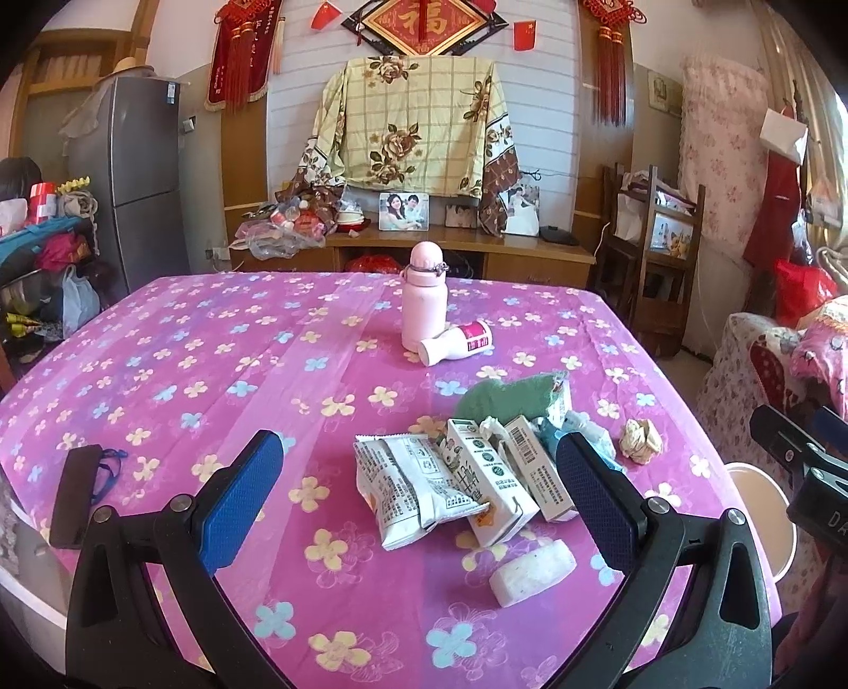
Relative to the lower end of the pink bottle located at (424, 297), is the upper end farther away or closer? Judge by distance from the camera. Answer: Closer.
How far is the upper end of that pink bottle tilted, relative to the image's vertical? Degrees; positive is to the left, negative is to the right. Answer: -5
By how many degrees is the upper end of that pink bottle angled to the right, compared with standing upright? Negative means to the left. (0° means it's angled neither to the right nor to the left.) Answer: 2
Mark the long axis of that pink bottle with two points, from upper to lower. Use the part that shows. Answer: (429, 241) and (420, 352)
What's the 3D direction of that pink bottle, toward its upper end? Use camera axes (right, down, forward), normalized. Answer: (0.08, -0.91, -0.41)
